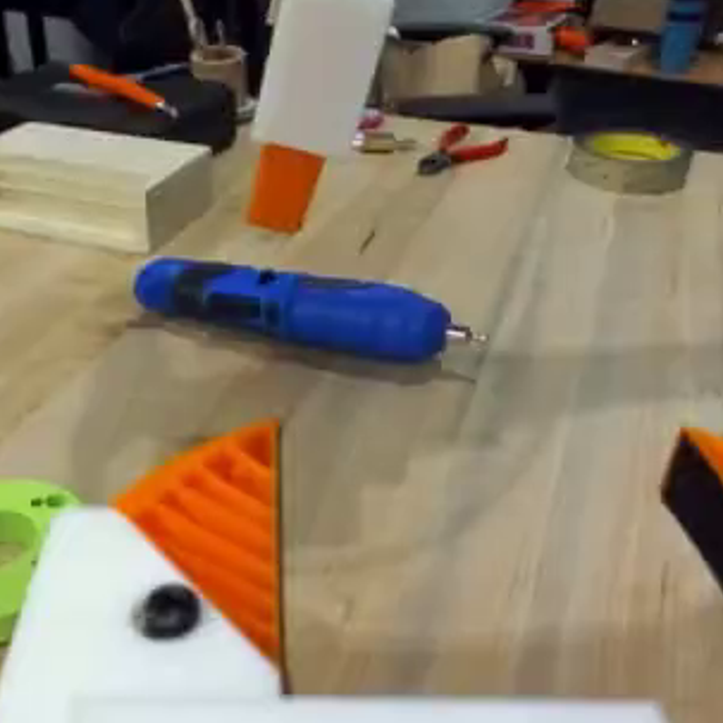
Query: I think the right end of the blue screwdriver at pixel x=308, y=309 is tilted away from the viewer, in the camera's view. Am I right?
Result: no
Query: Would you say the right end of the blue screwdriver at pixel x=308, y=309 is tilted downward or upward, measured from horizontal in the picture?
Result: down
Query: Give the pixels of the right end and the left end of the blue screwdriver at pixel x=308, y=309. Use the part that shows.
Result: x=483, y=341 and x=135, y=277
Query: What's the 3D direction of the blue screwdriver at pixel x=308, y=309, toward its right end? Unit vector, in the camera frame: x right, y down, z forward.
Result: [0.95, 0.19, -0.26]
